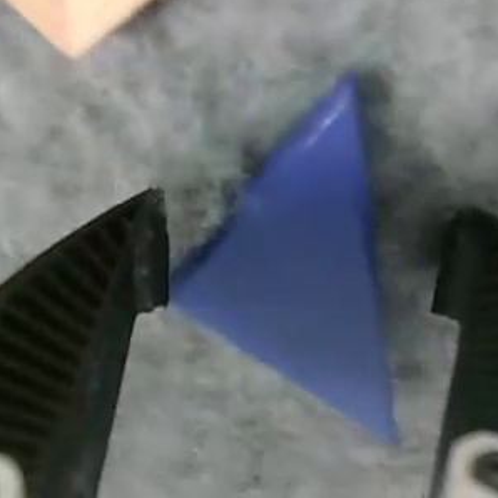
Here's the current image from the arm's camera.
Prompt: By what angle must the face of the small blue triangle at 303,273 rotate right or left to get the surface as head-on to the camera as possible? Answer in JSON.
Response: {"turn": "right", "degrees": 10}

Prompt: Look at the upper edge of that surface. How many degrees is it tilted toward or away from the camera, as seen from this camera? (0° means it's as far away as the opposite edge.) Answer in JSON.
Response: {"direction": "toward", "degrees": 41}

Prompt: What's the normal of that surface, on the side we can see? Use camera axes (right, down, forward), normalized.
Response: [-0.19, 0.63, -0.75]

